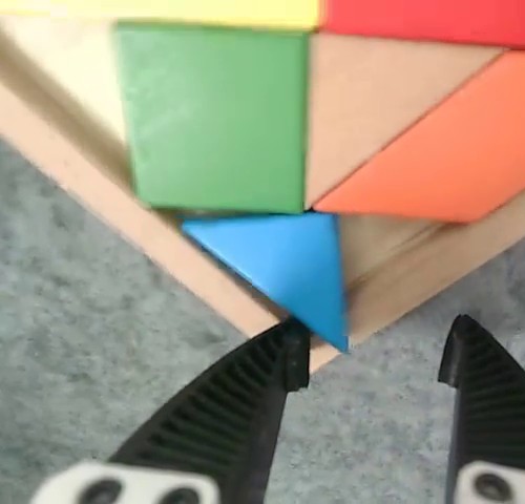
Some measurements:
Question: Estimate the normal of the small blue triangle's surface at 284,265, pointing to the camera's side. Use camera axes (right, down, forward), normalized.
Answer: (-0.15, 0.37, -0.92)

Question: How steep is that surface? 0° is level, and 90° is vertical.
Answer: 8°

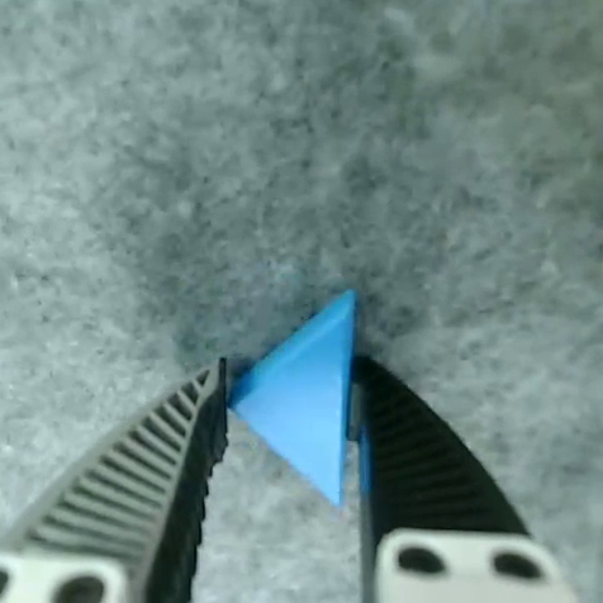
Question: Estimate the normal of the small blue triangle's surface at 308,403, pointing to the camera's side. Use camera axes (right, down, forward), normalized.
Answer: (-0.15, 0.34, -0.93)

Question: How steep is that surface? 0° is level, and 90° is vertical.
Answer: 9°

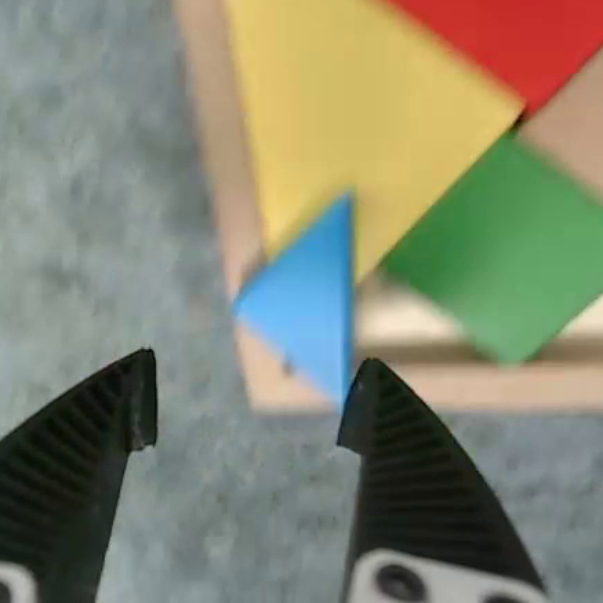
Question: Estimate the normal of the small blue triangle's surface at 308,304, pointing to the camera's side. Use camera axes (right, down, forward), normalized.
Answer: (-0.17, 0.37, -0.91)

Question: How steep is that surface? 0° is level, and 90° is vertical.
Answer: 4°

